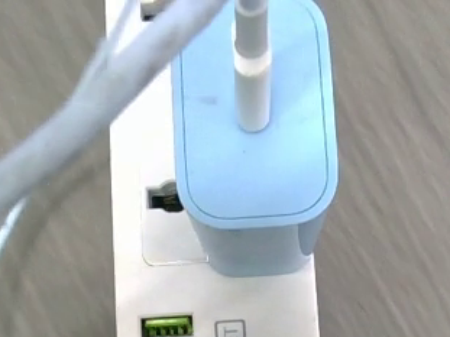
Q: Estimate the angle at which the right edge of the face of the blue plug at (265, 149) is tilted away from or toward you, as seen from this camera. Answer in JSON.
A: {"direction": "none", "degrees": 0}
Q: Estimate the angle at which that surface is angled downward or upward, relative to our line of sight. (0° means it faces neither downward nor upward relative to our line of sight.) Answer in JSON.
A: {"direction": "up", "degrees": 24}
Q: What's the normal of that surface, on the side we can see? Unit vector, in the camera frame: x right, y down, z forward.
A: x=-0.06, y=-0.37, z=-0.93
